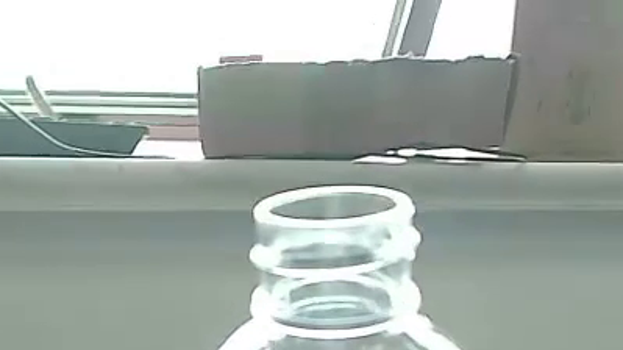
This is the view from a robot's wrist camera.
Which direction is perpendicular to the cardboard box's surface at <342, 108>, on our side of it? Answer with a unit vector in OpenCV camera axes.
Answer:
(0.14, 0.11, -0.98)
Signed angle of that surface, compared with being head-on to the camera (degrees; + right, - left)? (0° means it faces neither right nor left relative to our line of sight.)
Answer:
10
